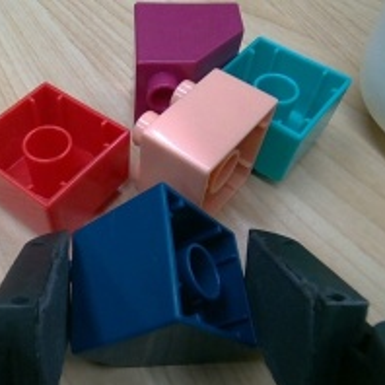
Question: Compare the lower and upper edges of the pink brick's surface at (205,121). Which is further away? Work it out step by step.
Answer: Normal (right, down, forward): x=0.14, y=-0.56, z=-0.81
Result: Upper.

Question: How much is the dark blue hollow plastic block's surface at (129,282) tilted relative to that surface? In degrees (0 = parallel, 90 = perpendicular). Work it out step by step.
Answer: Normal (right, down, forward): x=-0.59, y=-0.34, z=-0.74
Other normal: x=0.14, y=-0.56, z=-0.81
Result: 45 degrees.

